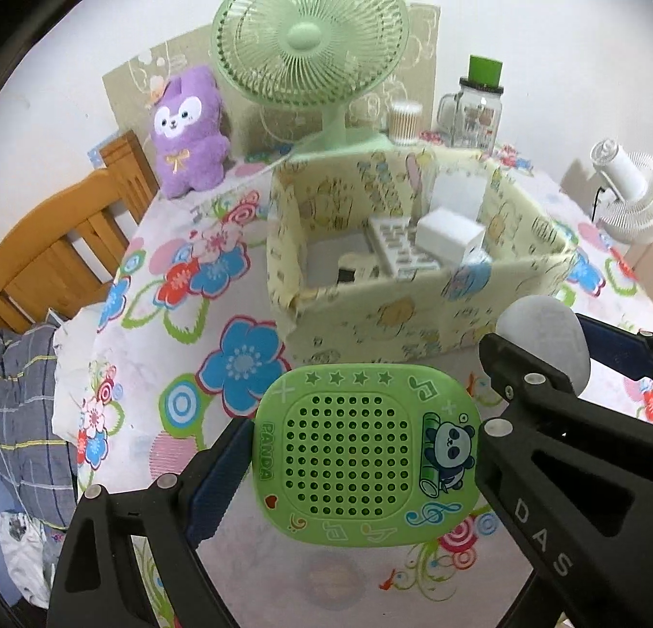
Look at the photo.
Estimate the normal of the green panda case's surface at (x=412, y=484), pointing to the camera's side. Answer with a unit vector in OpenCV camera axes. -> (-0.15, -0.46, -0.88)
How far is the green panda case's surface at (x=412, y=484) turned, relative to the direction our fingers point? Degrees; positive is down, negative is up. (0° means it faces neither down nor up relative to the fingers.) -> -38
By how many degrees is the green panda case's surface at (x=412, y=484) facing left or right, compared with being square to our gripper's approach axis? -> 3° left
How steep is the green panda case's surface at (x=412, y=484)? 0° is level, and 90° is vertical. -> 7°
